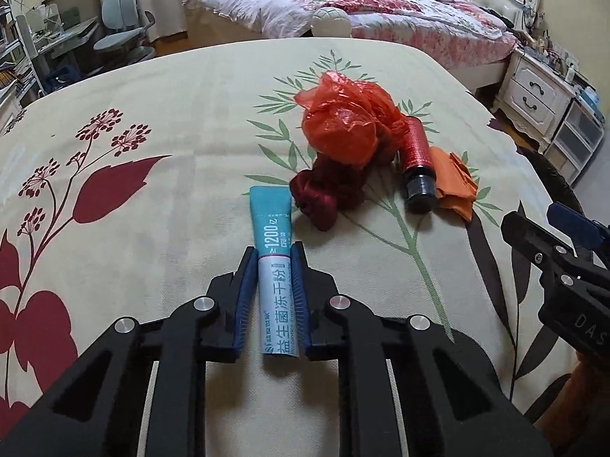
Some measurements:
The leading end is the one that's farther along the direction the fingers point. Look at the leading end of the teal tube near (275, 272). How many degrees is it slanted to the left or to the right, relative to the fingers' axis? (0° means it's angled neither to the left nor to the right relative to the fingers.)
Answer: To the left by 2 degrees
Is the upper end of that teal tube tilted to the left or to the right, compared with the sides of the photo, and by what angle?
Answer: To the left by 2 degrees
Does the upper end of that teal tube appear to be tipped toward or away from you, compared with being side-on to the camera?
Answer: Away from me
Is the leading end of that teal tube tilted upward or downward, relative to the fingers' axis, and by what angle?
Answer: Upward by 32 degrees
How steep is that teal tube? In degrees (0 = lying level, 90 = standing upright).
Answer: 2 degrees
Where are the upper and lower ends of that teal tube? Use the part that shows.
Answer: (271, 185) and (278, 357)
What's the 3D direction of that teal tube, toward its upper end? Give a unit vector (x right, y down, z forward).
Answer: [-0.11, -0.83, 0.54]
